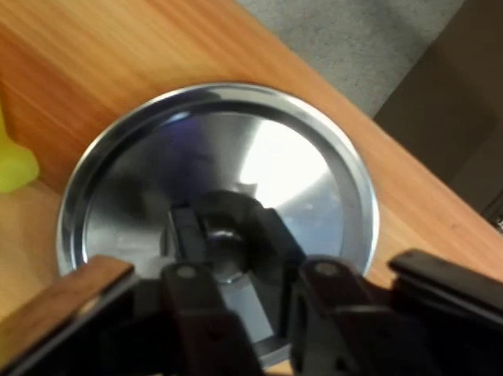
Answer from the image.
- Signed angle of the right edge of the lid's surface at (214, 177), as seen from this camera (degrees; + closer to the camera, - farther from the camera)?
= -8
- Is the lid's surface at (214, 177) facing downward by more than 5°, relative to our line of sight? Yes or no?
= Yes.
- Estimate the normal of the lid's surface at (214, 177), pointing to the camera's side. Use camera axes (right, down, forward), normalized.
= (0.19, 0.32, -0.93)
